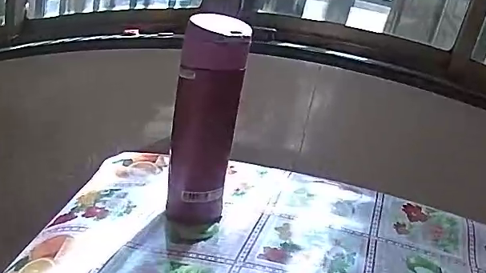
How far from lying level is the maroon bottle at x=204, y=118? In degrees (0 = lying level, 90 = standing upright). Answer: 87°
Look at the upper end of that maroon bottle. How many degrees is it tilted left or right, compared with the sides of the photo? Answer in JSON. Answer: {"direction": "right", "degrees": 10}
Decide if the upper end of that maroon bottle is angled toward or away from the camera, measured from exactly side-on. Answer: toward
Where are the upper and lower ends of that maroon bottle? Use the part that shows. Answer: x=227, y=14 and x=188, y=226
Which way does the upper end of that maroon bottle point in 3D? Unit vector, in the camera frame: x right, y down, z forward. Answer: x=0.16, y=-0.94, z=-0.29
